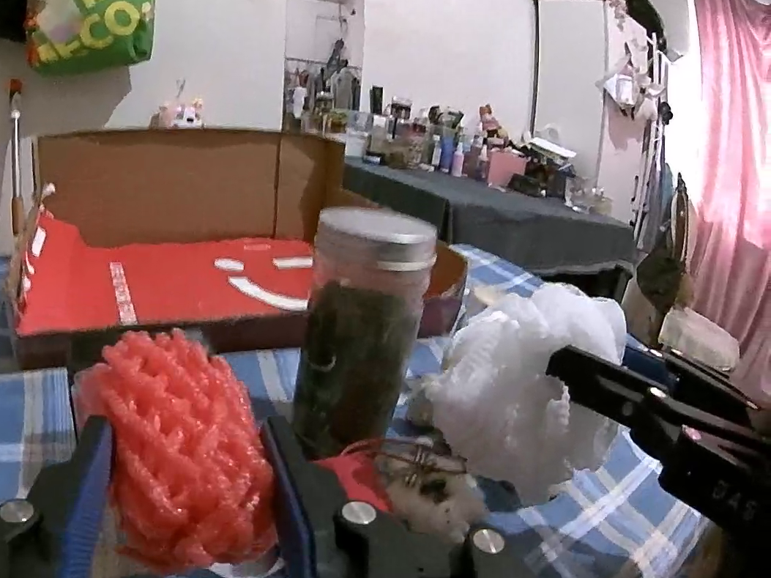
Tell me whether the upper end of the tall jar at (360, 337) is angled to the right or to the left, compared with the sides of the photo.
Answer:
right
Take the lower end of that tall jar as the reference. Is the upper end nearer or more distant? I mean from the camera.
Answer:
nearer
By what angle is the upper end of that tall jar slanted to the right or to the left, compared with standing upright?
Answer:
0°
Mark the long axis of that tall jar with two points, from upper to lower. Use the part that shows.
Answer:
(384, 210) and (325, 463)
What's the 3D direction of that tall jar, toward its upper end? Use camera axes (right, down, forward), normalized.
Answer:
(0.21, -0.92, -0.33)
